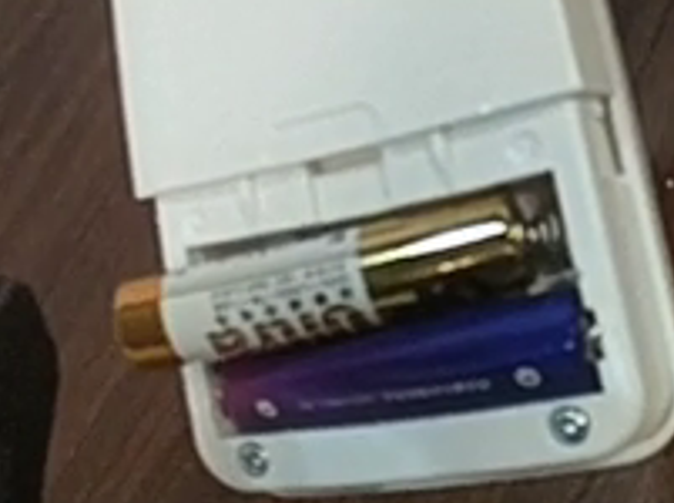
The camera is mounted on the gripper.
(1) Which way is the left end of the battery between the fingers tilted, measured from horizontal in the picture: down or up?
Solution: Down.
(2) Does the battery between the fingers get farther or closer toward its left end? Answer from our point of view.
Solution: Farther.
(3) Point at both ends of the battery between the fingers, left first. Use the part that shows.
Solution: (115, 332) and (560, 221)
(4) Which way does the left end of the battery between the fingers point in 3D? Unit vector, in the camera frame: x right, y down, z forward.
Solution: x=-0.87, y=0.24, z=0.43
